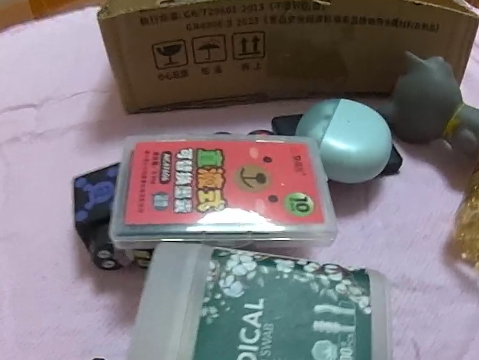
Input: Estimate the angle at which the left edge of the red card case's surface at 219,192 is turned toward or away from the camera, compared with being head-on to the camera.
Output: 4° toward the camera.
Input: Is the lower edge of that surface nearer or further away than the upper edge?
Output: Nearer.
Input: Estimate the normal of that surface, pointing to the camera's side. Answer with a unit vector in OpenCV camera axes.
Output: (0.09, -0.65, -0.76)
